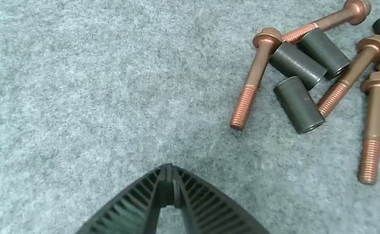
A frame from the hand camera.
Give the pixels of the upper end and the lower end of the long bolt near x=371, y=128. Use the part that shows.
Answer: x=374, y=71 and x=369, y=184
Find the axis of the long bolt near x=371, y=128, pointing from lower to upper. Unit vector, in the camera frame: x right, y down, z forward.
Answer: x=0.25, y=-0.91, z=0.33
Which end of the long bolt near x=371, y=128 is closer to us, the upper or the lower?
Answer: lower
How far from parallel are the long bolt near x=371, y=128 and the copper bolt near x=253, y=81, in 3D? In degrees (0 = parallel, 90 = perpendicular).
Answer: 7°
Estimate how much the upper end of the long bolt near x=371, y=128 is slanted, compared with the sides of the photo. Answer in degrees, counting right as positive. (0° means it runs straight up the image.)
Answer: 3
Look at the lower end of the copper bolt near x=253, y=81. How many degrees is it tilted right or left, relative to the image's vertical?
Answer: left by 19°
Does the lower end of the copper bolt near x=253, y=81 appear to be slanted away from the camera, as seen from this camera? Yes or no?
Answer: no
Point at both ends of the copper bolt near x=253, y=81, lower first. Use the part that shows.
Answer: x=236, y=129 and x=271, y=27
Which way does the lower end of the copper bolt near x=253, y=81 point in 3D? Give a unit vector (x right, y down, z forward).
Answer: x=-0.36, y=0.87, z=-0.34
